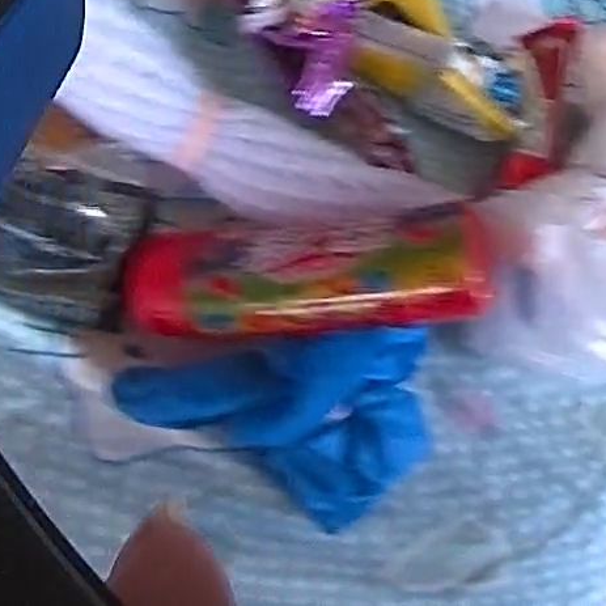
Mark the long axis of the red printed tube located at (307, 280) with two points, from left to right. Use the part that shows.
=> (123, 288) and (490, 255)
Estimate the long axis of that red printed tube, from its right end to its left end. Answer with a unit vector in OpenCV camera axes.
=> x=-0.92, y=0.10, z=0.38
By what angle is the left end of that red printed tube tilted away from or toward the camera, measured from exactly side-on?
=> Away by 23 degrees
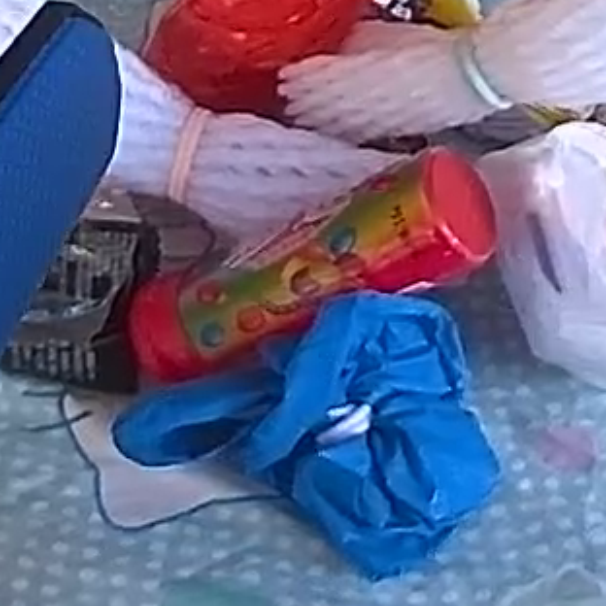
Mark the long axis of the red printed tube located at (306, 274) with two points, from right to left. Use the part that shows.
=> (483, 187) and (127, 353)
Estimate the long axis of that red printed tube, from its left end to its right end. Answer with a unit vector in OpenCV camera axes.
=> x=0.78, y=-0.38, z=-0.50
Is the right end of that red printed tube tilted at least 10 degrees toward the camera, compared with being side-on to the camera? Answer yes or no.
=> Yes
